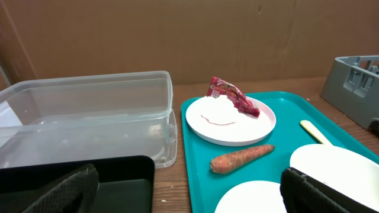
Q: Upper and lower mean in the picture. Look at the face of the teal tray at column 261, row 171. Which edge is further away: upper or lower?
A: upper
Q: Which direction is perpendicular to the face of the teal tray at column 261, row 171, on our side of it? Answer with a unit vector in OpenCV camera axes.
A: x=-0.04, y=-0.87, z=-0.50
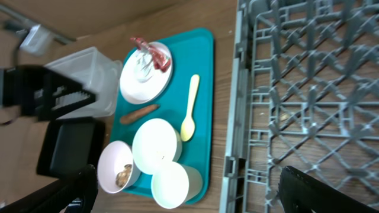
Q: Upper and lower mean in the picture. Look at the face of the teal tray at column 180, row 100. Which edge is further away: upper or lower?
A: upper
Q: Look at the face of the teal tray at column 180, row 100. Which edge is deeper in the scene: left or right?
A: left
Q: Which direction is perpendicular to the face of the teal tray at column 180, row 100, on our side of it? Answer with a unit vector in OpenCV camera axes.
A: x=-0.48, y=-0.28, z=-0.83
